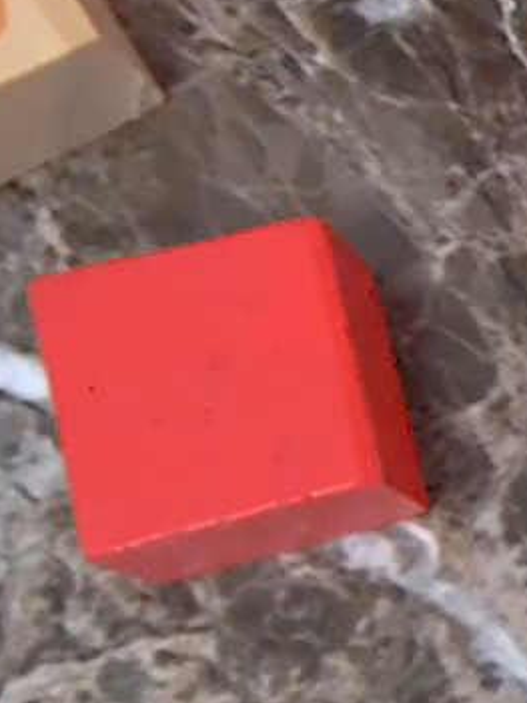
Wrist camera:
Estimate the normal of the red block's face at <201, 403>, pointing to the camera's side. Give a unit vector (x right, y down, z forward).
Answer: (-0.40, -0.31, -0.86)
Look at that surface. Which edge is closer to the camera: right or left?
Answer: Right
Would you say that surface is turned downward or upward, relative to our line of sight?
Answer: Up
